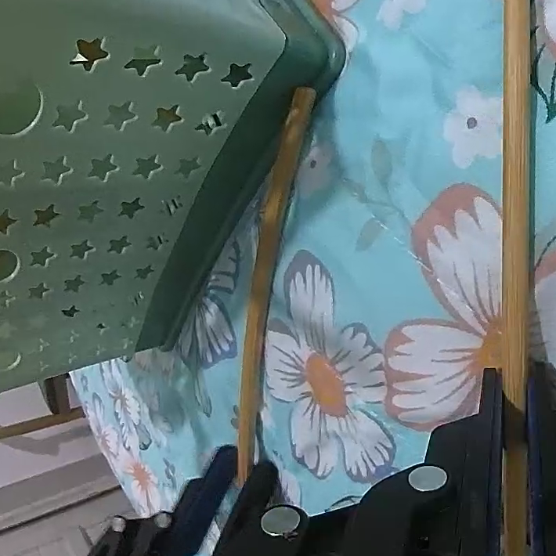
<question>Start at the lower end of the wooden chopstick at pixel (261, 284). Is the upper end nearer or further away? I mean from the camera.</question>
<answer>nearer</answer>
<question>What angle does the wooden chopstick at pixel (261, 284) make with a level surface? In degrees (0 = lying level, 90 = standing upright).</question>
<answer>0 degrees</answer>
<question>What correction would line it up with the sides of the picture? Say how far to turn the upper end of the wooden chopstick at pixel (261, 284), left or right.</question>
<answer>turn it 9 degrees left</answer>
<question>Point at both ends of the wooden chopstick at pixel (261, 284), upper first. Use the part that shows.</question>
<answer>(306, 87) and (246, 485)</answer>
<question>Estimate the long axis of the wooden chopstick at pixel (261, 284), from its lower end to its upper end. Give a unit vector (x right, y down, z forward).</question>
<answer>(0.17, -0.92, -0.36)</answer>
